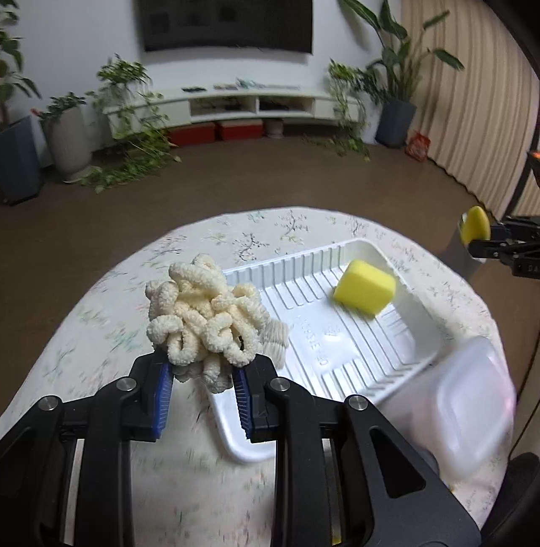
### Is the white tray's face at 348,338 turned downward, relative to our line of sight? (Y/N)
N

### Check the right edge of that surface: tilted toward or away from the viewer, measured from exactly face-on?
away from the viewer

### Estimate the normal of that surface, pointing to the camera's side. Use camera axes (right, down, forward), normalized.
[0.14, -0.66, -0.74]

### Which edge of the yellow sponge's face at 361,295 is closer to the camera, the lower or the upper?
the upper edge

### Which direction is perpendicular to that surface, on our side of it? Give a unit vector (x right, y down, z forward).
[-0.37, 0.57, -0.73]

